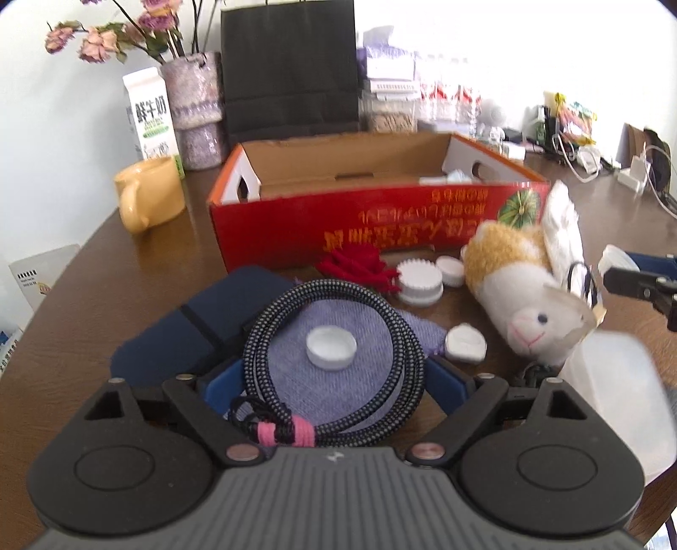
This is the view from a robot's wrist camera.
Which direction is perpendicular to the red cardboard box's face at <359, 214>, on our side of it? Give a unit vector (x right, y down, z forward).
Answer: x=0.18, y=0.62, z=-0.76
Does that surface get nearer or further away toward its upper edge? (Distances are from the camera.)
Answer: Nearer
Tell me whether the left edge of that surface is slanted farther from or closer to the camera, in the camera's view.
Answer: Closer to the camera
